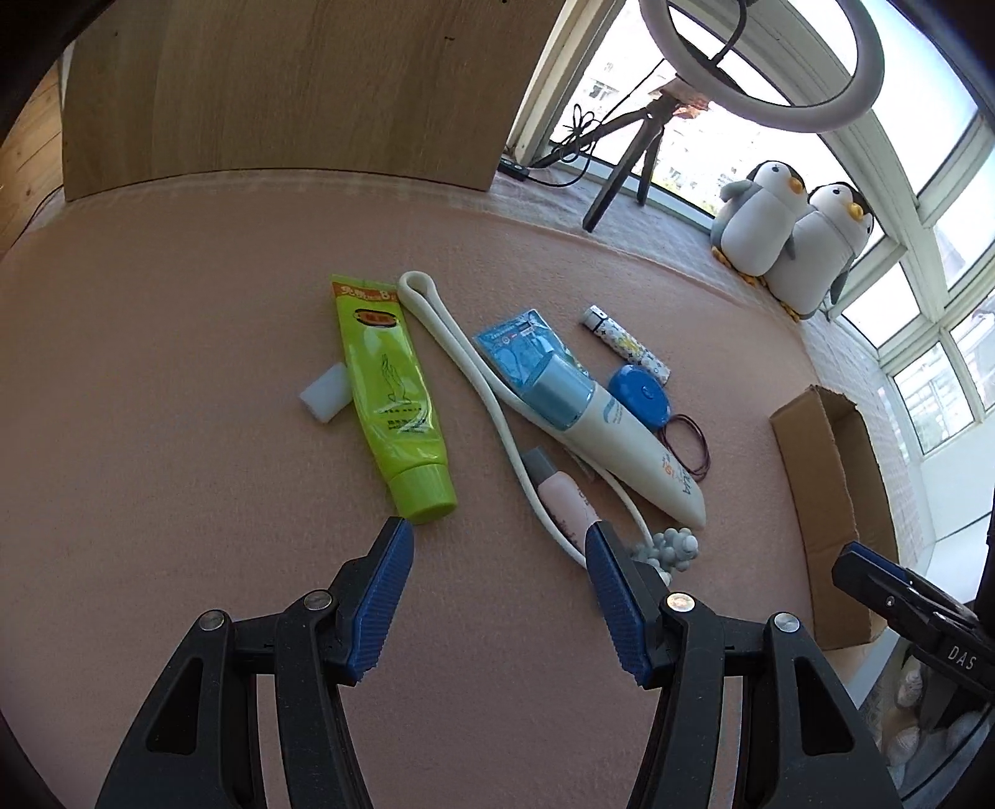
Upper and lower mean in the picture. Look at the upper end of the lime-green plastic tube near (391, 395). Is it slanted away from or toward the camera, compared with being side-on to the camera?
Away from the camera
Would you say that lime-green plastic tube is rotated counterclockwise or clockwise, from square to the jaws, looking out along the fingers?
Counterclockwise
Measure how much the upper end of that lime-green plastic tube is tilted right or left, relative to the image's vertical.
Left by 17 deg
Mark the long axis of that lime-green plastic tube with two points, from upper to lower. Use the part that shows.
(357, 268) and (432, 520)
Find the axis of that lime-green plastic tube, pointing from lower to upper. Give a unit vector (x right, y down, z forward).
[-0.38, -0.81, 0.45]
